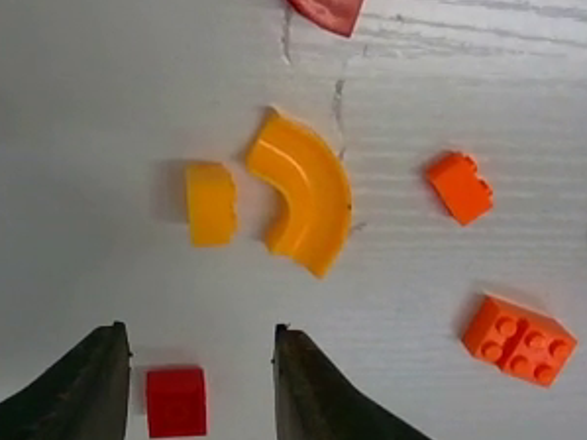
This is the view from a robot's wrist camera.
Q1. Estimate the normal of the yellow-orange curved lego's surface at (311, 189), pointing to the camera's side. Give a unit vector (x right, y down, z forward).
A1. x=0.10, y=0.38, z=-0.92

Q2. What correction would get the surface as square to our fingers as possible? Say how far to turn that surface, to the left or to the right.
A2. turn it 1 degree to the left

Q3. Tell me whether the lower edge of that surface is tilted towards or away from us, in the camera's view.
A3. away from us

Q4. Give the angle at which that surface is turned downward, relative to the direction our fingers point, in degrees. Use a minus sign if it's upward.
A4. -26

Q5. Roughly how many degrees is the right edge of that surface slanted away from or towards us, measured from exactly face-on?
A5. 7 degrees away from us

